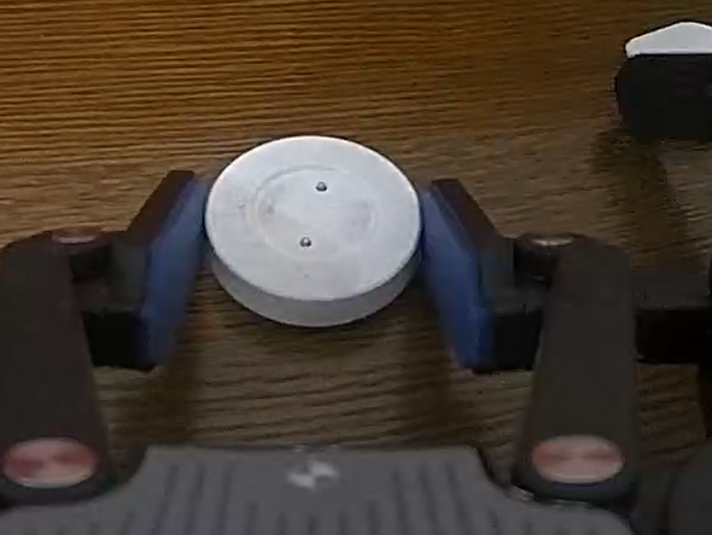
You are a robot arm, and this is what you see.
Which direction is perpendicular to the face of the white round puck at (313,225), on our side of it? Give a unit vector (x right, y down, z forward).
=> x=0.06, y=-0.48, z=-0.87
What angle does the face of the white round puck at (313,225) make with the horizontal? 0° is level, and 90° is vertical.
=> 8°
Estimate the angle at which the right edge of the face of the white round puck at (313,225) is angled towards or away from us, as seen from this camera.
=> away from us by 1°
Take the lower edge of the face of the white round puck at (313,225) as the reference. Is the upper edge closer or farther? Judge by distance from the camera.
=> farther
